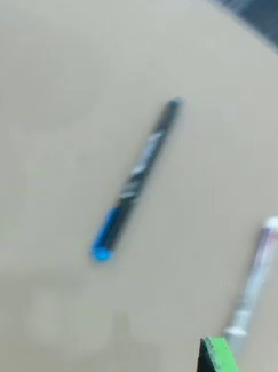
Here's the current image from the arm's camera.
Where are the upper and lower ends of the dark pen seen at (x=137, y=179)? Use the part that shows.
(x=177, y=98) and (x=97, y=260)
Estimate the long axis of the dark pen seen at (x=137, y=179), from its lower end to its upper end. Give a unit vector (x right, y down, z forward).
(0.41, -0.82, 0.39)
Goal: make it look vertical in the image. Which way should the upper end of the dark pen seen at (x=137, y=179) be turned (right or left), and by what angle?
turn it 26° left
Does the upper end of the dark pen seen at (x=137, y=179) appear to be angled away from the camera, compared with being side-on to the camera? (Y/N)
Y
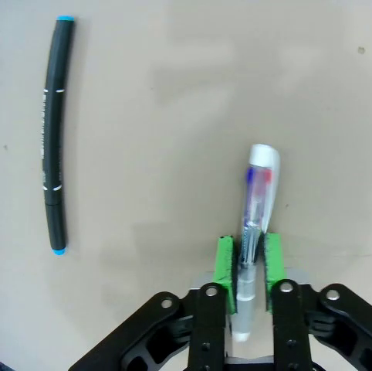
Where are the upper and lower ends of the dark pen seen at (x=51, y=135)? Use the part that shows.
(x=66, y=16) and (x=59, y=254)
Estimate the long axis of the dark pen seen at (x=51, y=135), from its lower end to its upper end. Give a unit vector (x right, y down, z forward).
(0.17, -0.89, -0.43)
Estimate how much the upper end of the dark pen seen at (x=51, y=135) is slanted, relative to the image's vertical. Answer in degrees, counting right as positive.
2
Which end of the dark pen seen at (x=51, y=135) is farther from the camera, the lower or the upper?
lower
